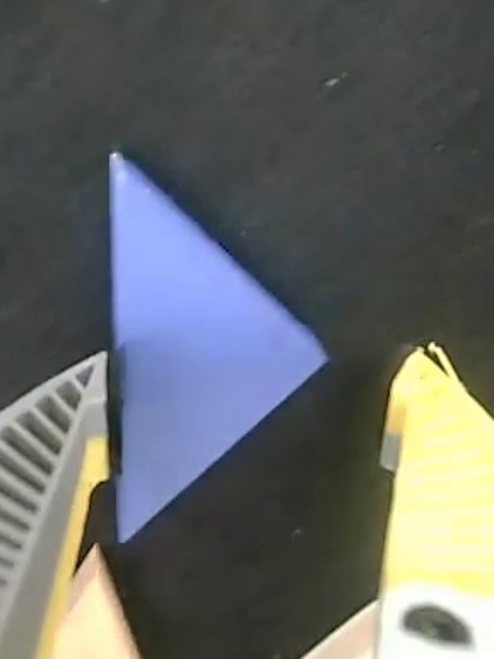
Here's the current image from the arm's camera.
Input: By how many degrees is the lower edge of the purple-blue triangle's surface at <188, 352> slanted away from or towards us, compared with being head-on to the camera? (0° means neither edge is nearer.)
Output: Away by 28°
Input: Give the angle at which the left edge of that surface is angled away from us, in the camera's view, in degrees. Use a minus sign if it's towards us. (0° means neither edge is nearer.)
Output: -5
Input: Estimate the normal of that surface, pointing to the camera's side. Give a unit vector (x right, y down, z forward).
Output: [0.15, 0.44, -0.89]
